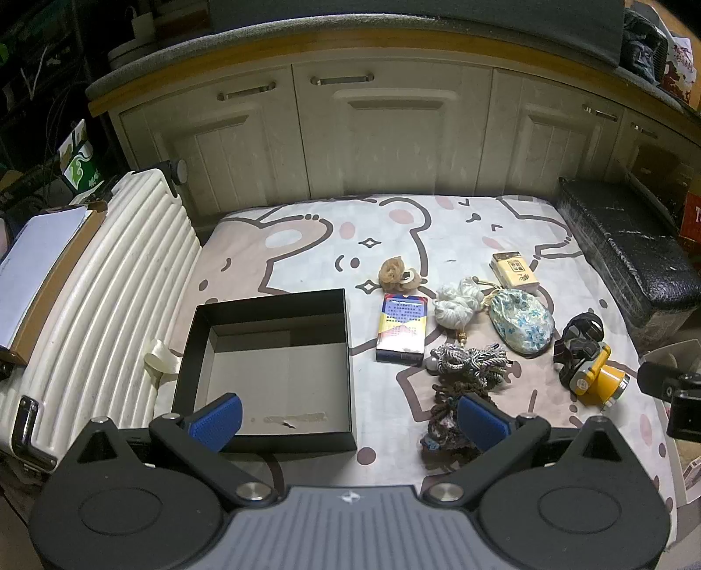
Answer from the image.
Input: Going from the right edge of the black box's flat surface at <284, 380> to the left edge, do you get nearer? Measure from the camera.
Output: no
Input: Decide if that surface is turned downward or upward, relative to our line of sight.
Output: up
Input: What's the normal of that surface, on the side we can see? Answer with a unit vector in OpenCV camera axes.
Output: x=-0.08, y=-0.68, z=-0.73
